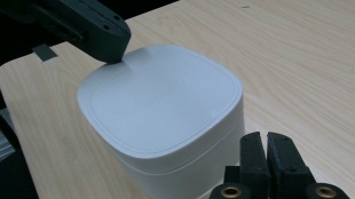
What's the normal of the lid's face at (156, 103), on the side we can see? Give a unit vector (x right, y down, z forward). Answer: x=-0.22, y=-0.72, z=-0.66
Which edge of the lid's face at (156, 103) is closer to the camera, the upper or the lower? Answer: the lower edge
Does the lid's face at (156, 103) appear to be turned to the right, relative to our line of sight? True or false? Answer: false
